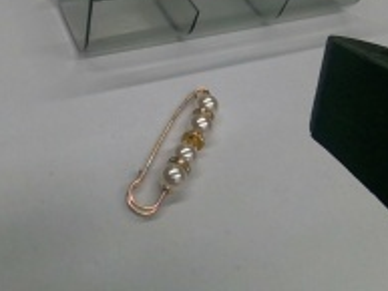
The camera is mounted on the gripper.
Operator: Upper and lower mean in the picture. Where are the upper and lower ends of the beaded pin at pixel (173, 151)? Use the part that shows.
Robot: (209, 91) and (136, 213)
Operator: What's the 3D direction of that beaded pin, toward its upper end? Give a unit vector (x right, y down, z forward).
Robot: x=0.41, y=-0.72, z=0.56
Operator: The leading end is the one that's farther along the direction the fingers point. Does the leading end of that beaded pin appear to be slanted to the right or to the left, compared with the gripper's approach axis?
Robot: to the right
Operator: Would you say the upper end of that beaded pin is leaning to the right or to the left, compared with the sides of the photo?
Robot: to the right
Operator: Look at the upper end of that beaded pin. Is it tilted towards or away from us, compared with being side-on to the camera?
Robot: away from us
